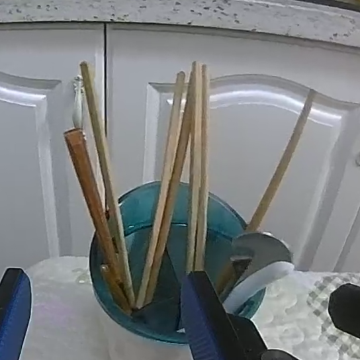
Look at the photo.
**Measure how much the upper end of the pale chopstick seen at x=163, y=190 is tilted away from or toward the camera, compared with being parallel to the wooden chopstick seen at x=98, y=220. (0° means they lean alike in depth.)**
23° away

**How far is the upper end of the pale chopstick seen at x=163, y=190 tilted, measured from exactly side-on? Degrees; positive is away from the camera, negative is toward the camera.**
-7

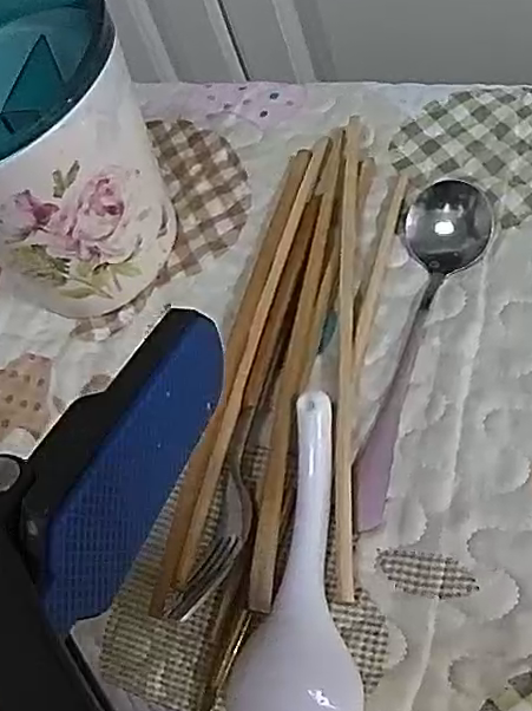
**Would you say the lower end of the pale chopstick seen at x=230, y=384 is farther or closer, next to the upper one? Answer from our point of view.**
Closer

